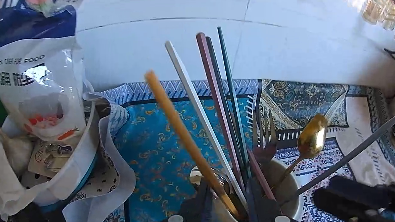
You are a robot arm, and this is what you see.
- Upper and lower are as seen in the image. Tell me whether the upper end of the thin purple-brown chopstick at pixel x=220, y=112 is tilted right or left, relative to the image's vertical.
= left
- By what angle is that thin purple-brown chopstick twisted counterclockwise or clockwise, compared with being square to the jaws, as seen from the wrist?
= counterclockwise by 15 degrees
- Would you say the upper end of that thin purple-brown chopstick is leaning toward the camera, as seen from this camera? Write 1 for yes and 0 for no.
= 1
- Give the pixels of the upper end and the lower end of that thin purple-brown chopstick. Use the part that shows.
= x=199, y=32 and x=243, y=191
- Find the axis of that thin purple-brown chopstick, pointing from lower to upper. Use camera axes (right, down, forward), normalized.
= [-0.29, -0.93, -0.21]
